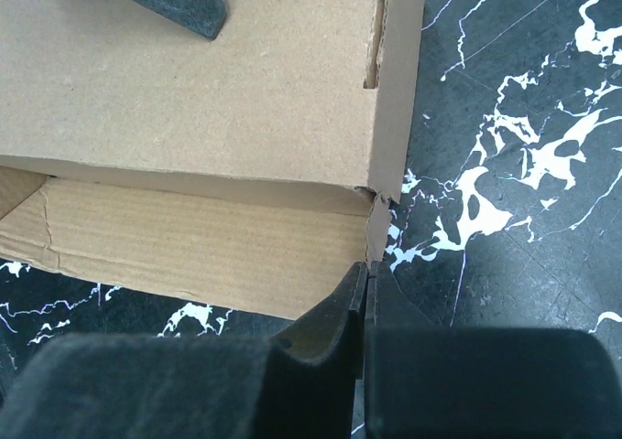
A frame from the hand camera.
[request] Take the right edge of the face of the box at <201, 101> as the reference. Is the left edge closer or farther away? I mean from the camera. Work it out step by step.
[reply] Normal (right, down, forward): (-0.41, -0.06, -0.91)
Result: farther away
